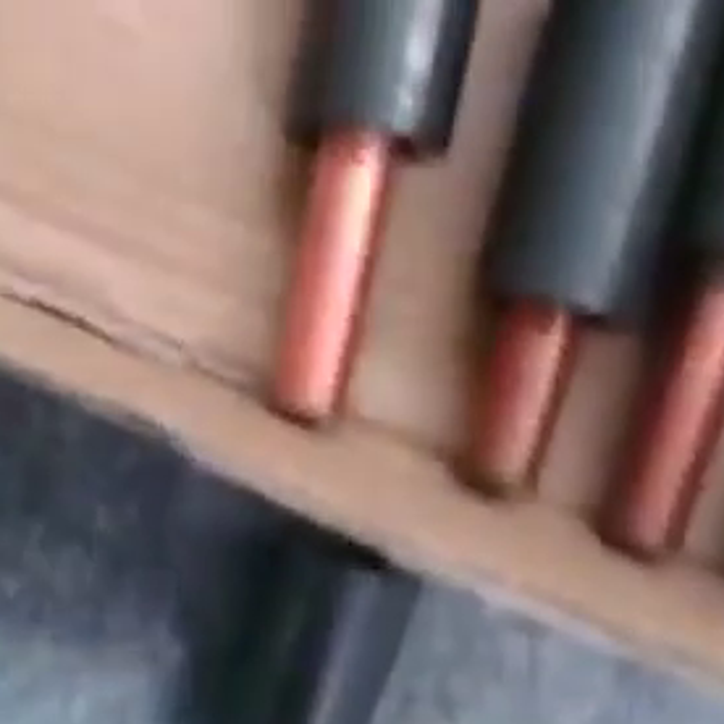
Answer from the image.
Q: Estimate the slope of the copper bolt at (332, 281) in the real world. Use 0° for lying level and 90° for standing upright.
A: 0 degrees
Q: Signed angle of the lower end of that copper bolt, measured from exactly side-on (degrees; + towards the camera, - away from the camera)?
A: 6
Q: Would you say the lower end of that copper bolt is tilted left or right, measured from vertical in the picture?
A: left
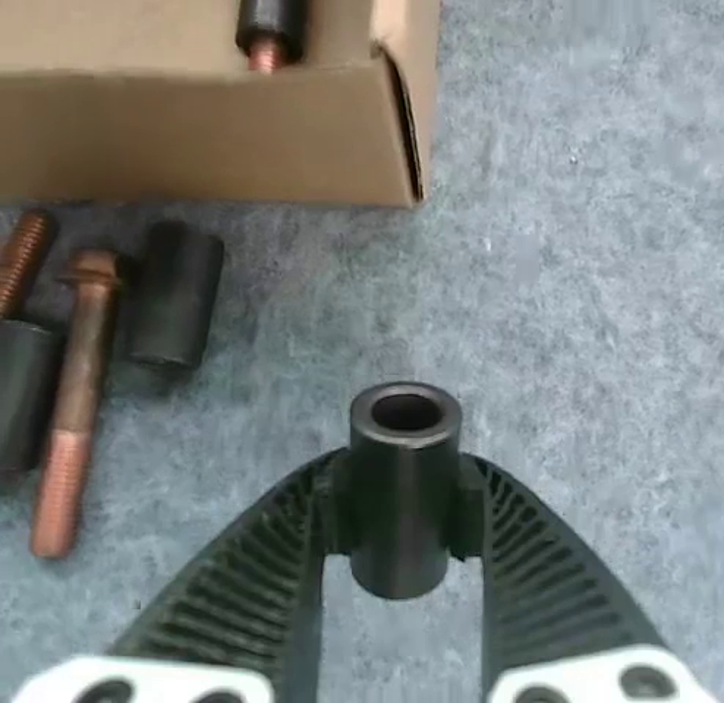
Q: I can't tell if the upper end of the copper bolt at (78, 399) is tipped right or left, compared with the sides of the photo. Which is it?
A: right
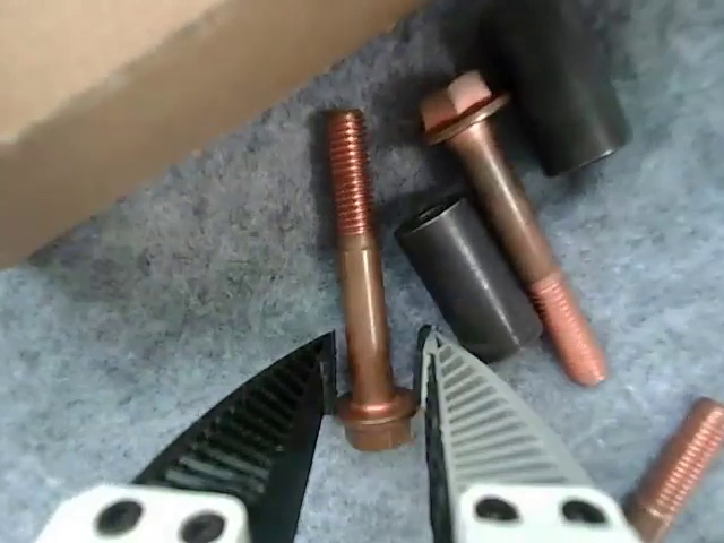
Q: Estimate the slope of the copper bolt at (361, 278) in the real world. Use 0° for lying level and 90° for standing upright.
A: 7 degrees
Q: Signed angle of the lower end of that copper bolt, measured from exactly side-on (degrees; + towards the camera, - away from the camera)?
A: -7
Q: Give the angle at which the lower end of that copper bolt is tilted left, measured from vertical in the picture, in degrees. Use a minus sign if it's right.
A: -6
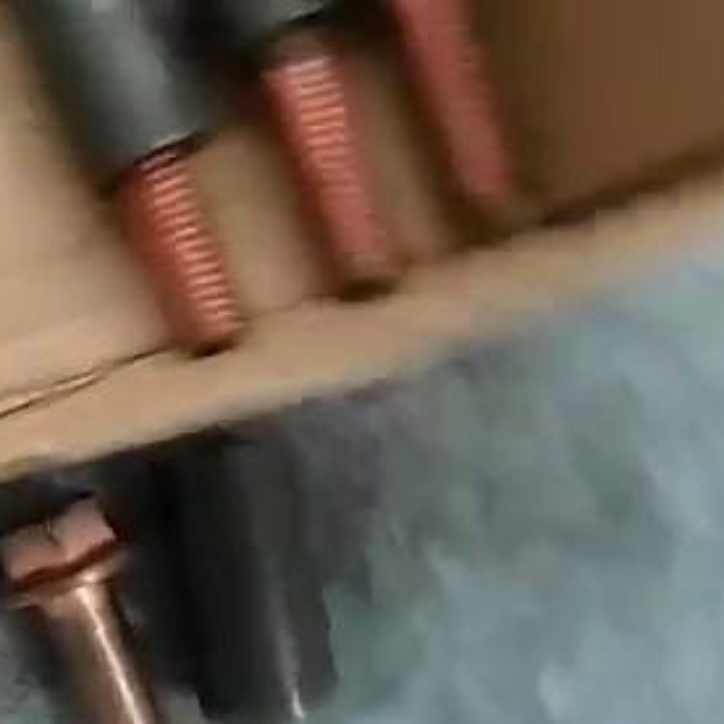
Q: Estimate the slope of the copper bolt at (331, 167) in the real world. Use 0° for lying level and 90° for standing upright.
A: 3 degrees
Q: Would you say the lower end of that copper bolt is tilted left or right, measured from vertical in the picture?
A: right
